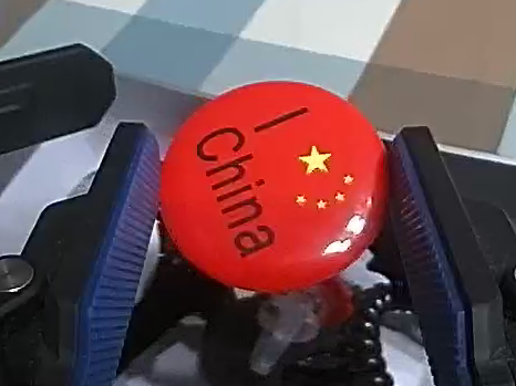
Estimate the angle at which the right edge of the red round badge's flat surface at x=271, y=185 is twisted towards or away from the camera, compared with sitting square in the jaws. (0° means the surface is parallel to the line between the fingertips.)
6 degrees towards the camera.
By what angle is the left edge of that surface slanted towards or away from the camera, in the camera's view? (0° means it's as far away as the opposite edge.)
7 degrees away from the camera.
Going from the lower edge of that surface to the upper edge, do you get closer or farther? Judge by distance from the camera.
Farther.
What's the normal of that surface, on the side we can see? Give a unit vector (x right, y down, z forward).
[-0.12, -0.41, -0.90]
